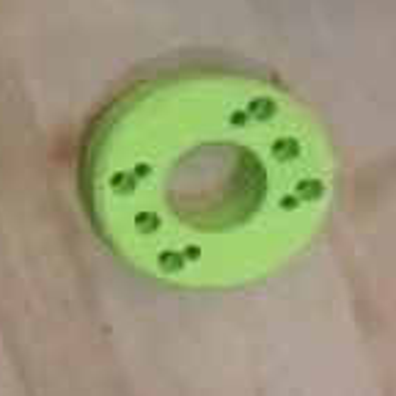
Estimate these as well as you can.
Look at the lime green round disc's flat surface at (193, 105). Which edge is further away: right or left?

Right.

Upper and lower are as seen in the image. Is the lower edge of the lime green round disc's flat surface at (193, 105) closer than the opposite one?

No.

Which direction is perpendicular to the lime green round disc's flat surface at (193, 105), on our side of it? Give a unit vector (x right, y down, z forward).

x=0.41, y=0.31, z=-0.86

